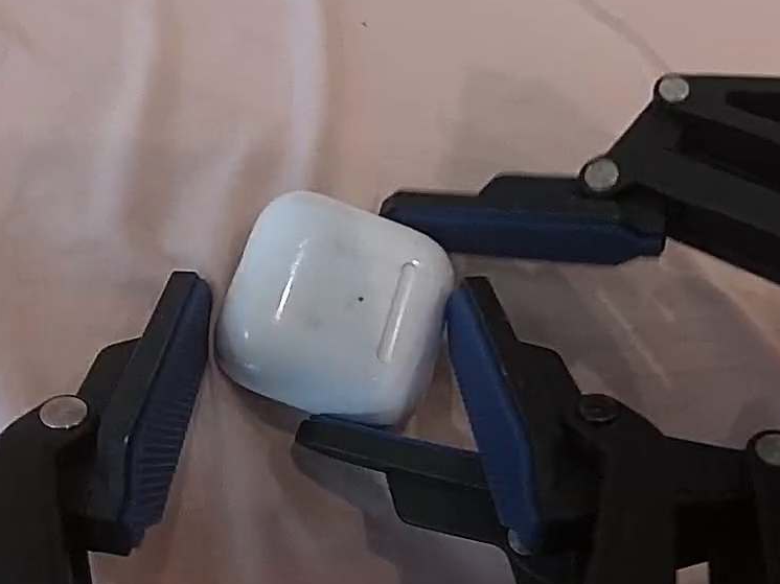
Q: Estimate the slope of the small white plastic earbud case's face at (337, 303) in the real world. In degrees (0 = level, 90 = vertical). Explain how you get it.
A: Normal (right, down, forward): (0.19, -0.26, -0.95)
Up: (0.36, -0.23, -0.90)
Result: 10 degrees
